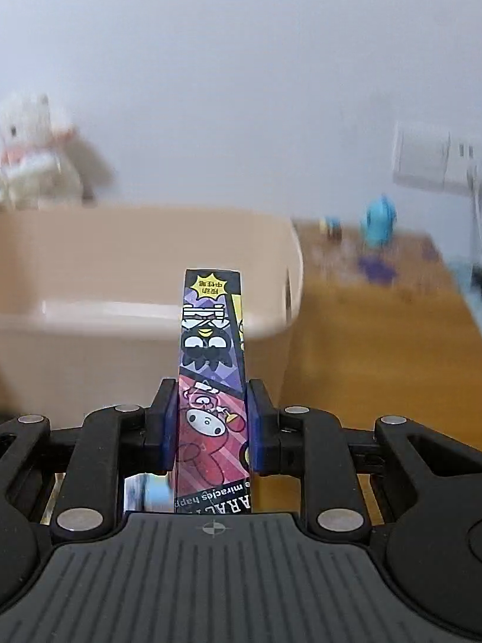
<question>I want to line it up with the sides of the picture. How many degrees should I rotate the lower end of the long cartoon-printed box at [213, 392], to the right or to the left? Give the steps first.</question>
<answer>Ends: lower [212, 513]; upper [214, 269]
Result: turn it 1 degree right</answer>
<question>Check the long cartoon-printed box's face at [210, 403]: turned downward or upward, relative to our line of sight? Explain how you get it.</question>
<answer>Normal (right, down, forward): (0.05, -0.72, -0.69)
Result: up</answer>
